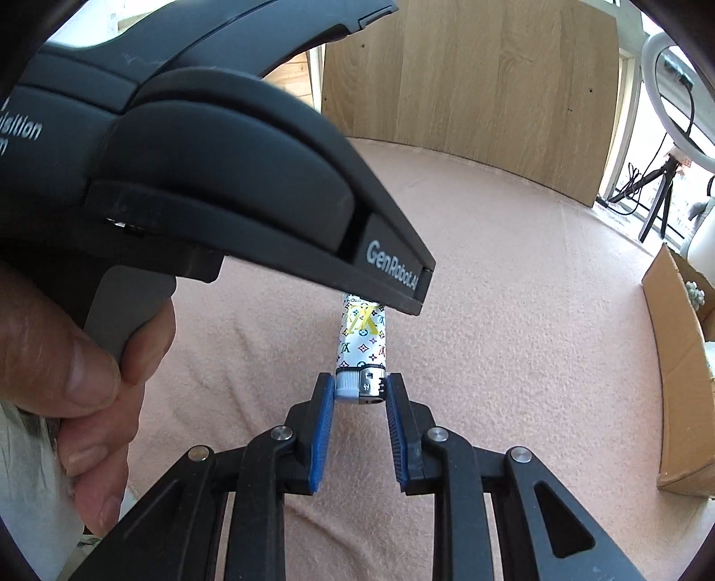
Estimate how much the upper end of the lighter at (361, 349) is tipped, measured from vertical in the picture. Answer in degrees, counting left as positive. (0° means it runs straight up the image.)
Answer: -3
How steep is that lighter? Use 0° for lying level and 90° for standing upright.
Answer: 3 deg
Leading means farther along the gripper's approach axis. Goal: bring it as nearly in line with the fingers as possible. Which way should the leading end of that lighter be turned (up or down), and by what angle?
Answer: Turn it down by 39 deg
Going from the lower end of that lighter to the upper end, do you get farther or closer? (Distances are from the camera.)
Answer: Farther
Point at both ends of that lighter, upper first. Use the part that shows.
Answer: (364, 294) and (357, 404)
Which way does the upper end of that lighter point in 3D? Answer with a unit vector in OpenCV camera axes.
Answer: (0.06, -0.76, 0.65)
